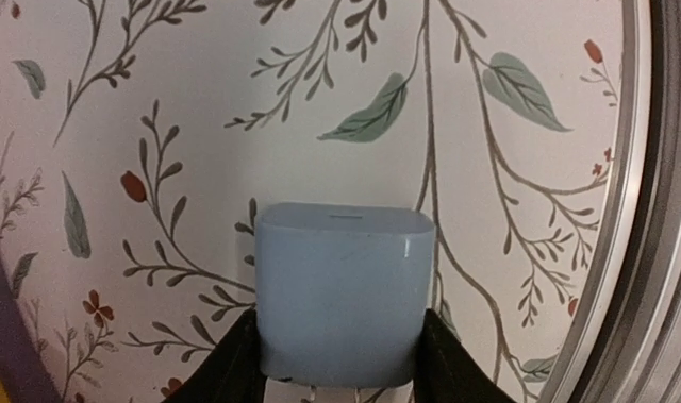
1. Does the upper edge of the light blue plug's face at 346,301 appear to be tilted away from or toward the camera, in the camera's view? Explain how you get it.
Normal (right, down, forward): [-0.02, 0.17, -0.99]
Result: Toward.
